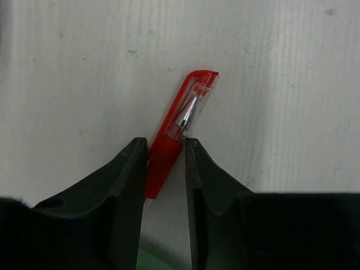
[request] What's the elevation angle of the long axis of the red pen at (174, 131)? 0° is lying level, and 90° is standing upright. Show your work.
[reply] Ends: upper (203, 66); lower (144, 199)
Axis, lower to upper (right, down, forward): x=0.40, y=-0.90, z=-0.15
Up: x=0.03, y=0.19, z=-0.98
Result: 1 deg
